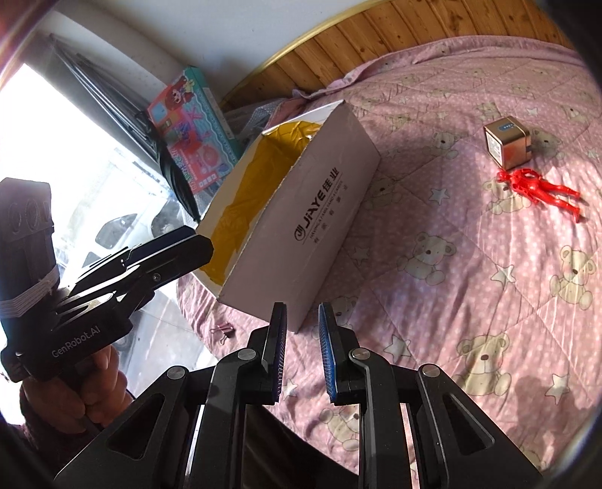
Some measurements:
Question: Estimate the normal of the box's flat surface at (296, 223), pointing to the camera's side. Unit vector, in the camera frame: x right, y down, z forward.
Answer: (0.63, 0.14, -0.76)

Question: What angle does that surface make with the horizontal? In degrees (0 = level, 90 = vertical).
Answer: 89°

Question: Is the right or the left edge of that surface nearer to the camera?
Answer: the left edge

